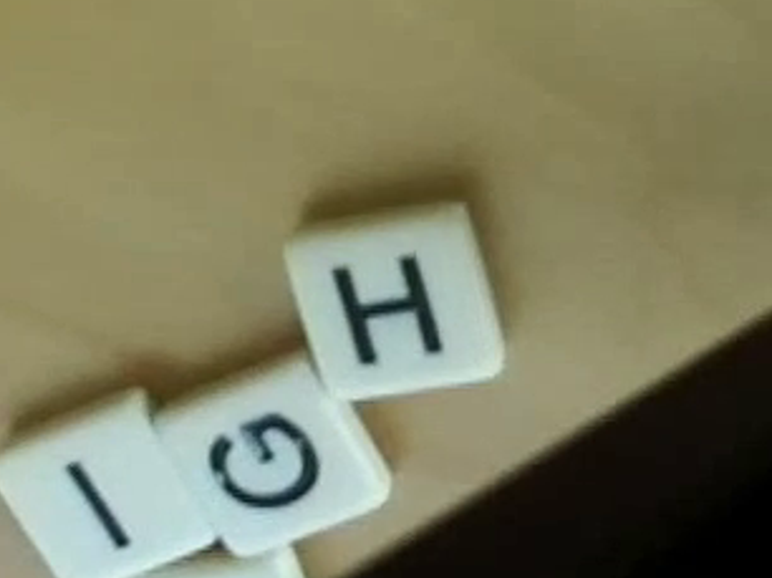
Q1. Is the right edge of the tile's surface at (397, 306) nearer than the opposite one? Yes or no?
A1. yes

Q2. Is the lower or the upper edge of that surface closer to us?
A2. upper

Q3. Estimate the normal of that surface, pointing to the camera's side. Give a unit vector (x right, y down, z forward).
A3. x=-0.22, y=0.45, z=-0.87

